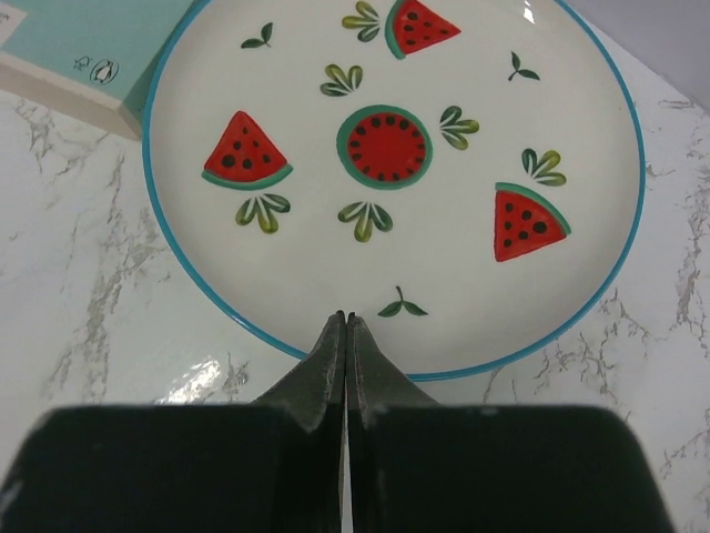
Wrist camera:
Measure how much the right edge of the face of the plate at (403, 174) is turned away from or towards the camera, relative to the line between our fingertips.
Away by 4°.
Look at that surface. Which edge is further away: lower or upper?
Upper.
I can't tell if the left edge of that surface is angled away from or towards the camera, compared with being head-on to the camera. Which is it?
Towards.
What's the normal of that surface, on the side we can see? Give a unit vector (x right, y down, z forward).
x=0.07, y=-0.25, z=-0.96
